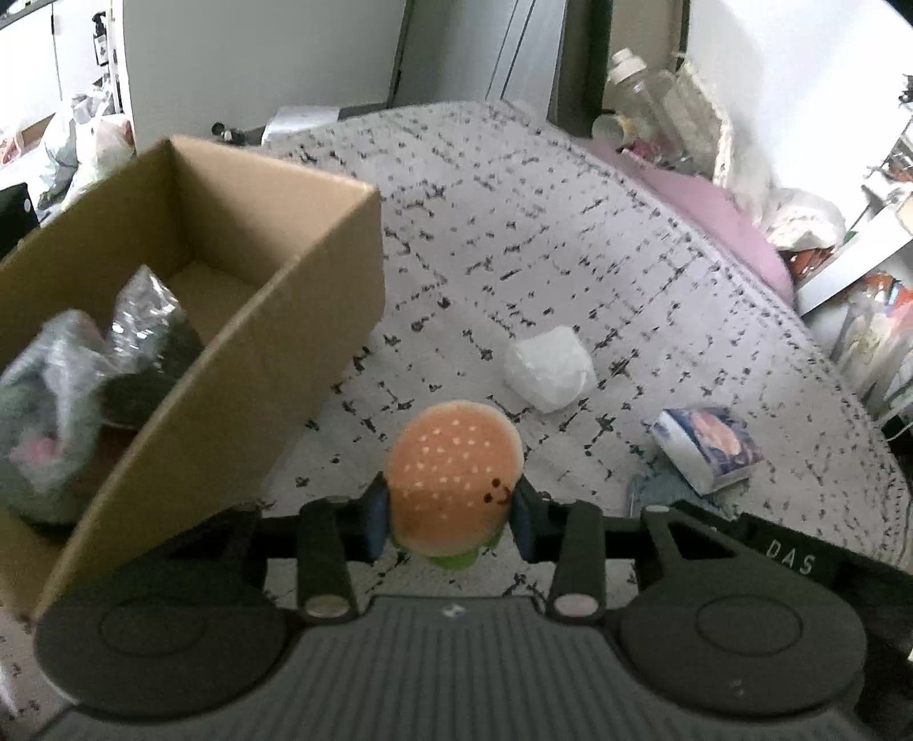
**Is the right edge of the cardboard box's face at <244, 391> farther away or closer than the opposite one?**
Farther away.

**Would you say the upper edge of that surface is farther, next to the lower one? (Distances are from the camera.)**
No.

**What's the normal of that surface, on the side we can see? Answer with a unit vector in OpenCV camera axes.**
x=0.92, y=0.38, z=-0.14

